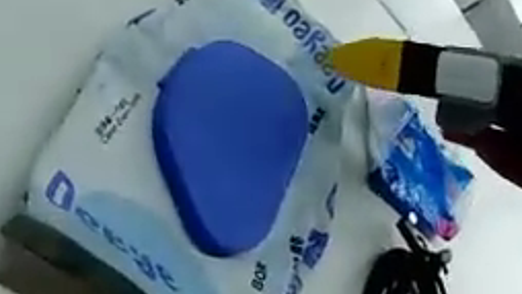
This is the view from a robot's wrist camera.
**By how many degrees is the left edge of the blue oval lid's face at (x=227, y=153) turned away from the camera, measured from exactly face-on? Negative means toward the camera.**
-44

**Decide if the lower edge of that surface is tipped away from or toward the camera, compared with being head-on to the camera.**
toward

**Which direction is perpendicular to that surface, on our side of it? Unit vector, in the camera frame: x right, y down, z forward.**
x=0.71, y=-0.36, z=-0.61

